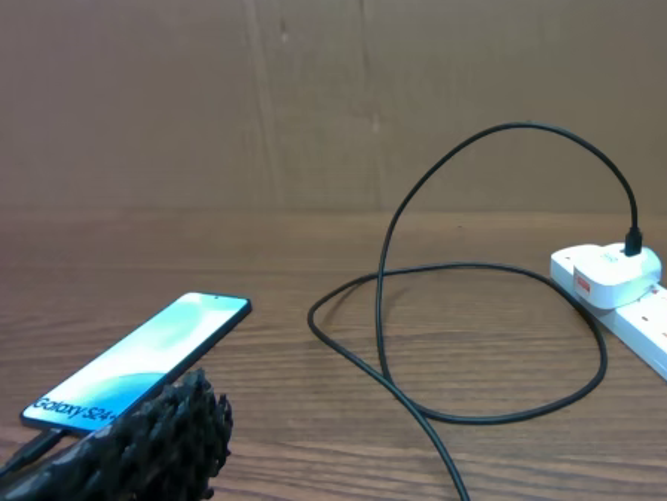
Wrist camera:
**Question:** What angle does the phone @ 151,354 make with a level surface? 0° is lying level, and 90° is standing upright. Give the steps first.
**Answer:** Ends: left 39,438; right 238,288
Axis, right to left (right, down, forward): x=-0.51, y=0.46, z=-0.73
Up: x=-0.15, y=-0.88, z=-0.45
Result: 0 degrees

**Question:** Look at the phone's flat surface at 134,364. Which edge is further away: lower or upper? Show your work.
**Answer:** Normal (right, down, forward): x=-0.17, y=-0.88, z=-0.44
Result: Upper

